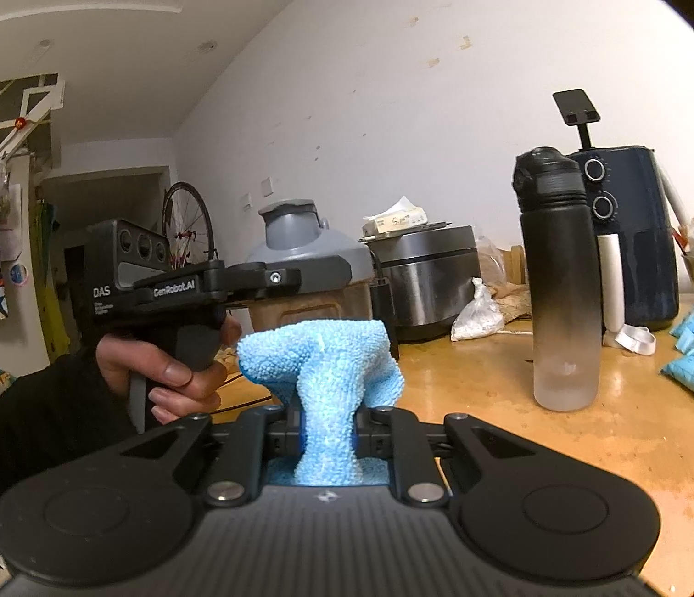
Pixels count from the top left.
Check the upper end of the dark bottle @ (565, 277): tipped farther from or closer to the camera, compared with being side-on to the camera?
closer
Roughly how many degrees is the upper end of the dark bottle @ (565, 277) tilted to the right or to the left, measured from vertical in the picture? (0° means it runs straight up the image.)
5° left
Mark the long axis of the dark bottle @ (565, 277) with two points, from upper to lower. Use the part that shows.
(542, 146) and (563, 410)
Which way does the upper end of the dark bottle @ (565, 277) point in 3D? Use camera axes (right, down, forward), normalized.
[-0.17, -0.98, -0.12]
